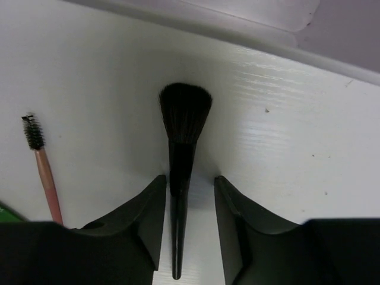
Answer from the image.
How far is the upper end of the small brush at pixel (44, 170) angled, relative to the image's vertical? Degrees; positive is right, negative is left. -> -15
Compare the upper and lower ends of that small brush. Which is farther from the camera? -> The lower end
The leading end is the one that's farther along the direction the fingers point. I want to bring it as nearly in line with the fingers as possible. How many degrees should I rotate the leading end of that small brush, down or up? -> Turn it 74° down
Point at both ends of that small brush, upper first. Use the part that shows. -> (28, 114) and (59, 225)
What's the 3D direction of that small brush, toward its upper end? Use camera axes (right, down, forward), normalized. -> x=0.13, y=-0.84, z=-0.53
